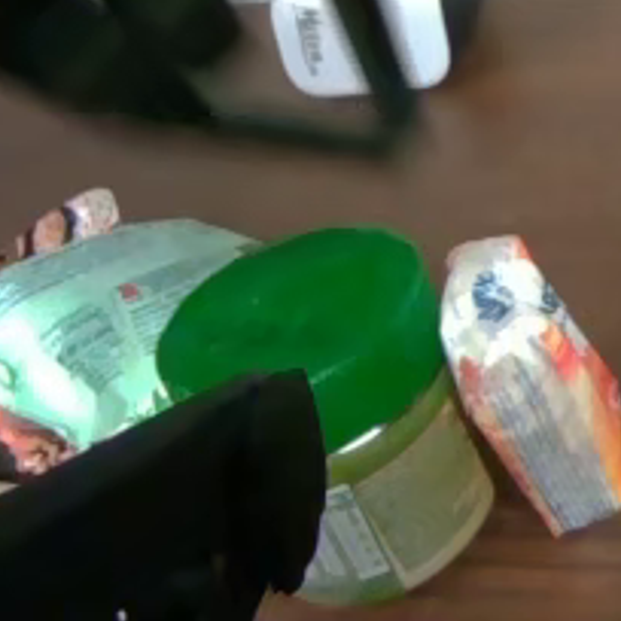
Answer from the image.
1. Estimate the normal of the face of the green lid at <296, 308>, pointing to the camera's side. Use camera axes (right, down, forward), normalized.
[-0.32, -0.74, -0.59]
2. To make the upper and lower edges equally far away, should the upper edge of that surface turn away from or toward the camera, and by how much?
turn it 51 degrees toward the camera
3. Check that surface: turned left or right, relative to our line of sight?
left
